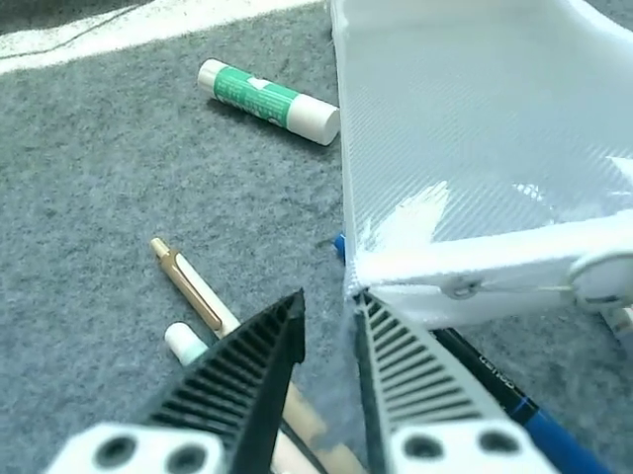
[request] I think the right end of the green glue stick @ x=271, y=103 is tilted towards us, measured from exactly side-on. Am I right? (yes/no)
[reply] yes
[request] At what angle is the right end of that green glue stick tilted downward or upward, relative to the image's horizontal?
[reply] down by 22°
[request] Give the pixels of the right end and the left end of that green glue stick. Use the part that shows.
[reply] x=339, y=130 and x=198, y=73
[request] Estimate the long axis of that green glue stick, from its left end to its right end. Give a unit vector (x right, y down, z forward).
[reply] x=0.84, y=0.42, z=-0.34
